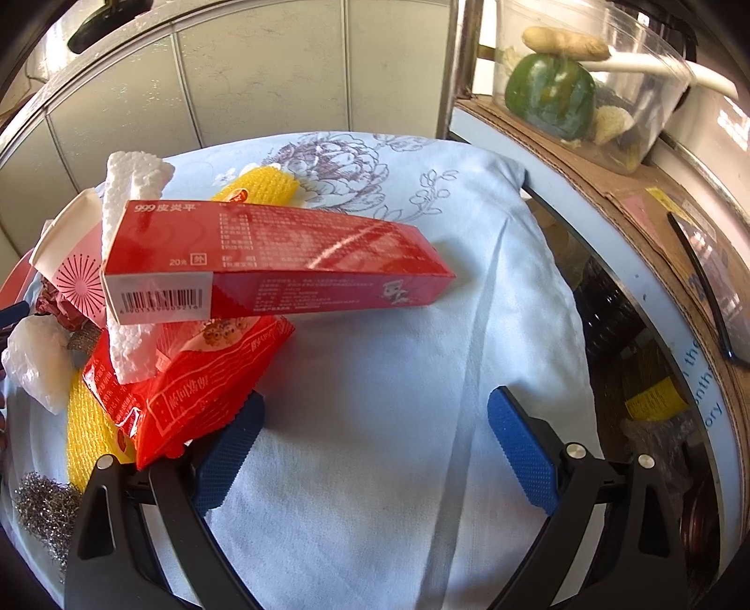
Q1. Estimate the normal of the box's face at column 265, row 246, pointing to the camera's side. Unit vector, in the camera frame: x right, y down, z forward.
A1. x=0.44, y=-0.65, z=-0.62

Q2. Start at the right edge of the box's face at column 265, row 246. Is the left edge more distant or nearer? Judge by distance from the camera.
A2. nearer

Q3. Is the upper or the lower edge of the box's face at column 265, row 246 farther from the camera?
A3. upper

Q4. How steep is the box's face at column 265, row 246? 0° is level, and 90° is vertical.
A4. 30 degrees

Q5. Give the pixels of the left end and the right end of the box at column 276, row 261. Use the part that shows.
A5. column 101, row 264 and column 454, row 271

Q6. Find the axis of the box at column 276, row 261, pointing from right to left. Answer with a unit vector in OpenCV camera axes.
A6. x=-0.80, y=0.04, z=-0.60

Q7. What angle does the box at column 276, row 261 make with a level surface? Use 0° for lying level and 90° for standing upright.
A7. 30 degrees

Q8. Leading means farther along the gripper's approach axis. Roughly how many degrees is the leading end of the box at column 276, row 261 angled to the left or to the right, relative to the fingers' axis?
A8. right by 53 degrees

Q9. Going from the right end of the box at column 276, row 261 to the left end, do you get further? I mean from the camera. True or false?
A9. false

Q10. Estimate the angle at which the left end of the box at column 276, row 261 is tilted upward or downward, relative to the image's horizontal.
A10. up by 1 degree

